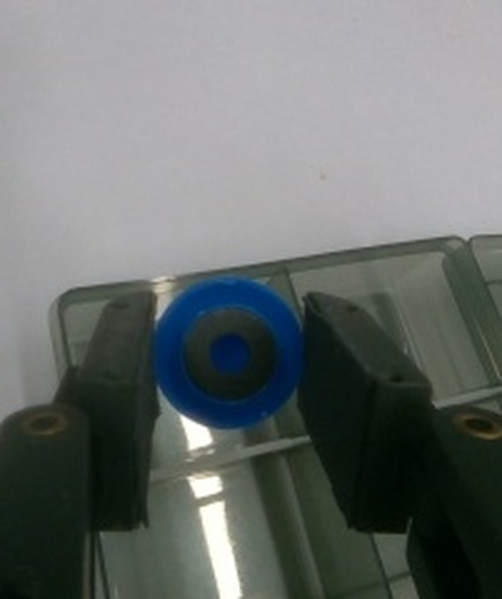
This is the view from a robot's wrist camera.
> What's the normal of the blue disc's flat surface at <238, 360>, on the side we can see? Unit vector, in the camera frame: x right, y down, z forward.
x=0.00, y=0.12, z=-0.99
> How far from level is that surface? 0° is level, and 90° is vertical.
34°.
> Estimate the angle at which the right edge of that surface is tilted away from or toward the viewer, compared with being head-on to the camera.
Toward by 1°.
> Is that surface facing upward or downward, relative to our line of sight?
Down.
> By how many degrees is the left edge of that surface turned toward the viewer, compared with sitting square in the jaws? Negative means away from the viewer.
-8
